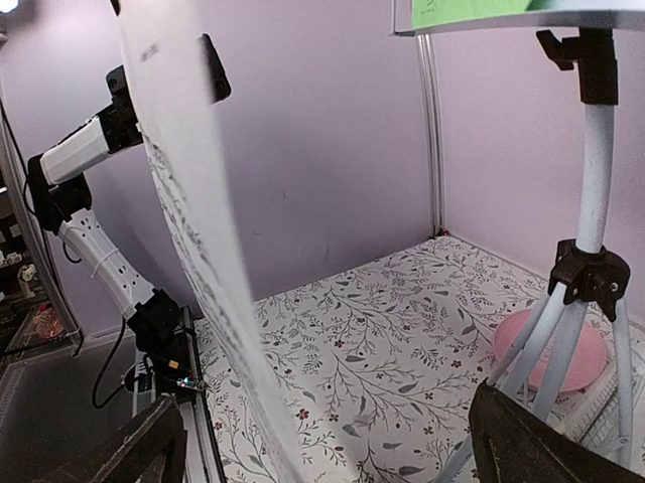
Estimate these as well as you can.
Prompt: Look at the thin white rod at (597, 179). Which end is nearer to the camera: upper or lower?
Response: the upper end

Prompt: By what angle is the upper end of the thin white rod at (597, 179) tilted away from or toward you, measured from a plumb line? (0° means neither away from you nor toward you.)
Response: 0°

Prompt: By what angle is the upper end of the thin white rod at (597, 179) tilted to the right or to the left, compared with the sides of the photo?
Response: 5° to the right

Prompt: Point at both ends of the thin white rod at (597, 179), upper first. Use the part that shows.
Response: (600, 104) and (587, 252)

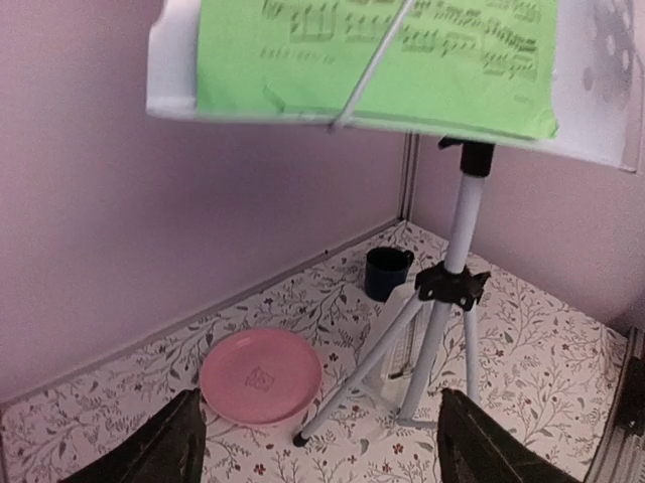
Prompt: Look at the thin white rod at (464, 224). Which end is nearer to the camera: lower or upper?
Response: the upper end

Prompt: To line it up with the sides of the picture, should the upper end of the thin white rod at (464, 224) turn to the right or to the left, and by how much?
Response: turn it 13° to the left

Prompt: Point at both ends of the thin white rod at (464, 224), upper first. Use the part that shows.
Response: (474, 175) and (453, 272)

